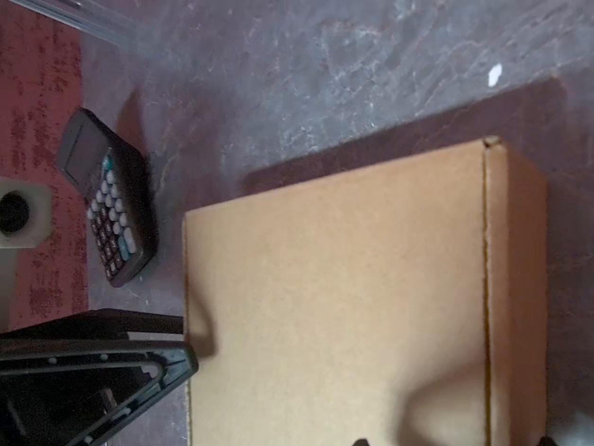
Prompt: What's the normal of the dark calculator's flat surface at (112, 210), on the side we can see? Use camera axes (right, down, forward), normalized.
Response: x=-0.81, y=0.05, z=-0.59

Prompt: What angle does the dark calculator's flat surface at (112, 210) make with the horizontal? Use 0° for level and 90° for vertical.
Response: 8°

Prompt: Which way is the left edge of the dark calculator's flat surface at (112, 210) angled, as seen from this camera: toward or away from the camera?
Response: away

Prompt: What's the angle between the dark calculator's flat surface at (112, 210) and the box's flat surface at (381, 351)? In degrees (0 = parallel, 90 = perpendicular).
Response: 8°

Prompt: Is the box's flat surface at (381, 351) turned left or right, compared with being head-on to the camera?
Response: left

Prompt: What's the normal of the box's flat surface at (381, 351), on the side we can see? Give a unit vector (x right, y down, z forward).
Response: x=-0.84, y=-0.08, z=-0.54

